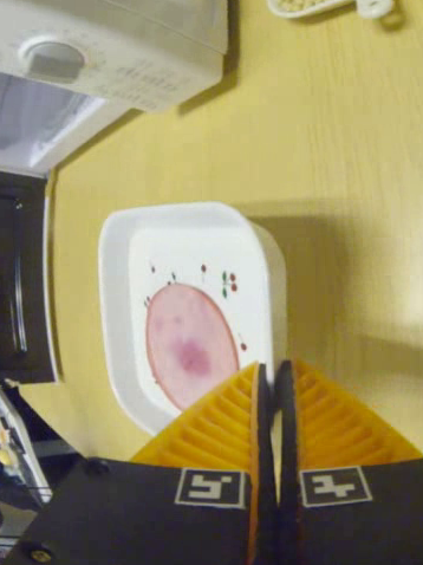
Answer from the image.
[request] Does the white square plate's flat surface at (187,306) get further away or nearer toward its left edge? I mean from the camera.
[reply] Further away
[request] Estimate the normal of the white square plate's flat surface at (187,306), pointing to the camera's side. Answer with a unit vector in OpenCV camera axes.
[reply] [-0.75, 0.05, -0.66]
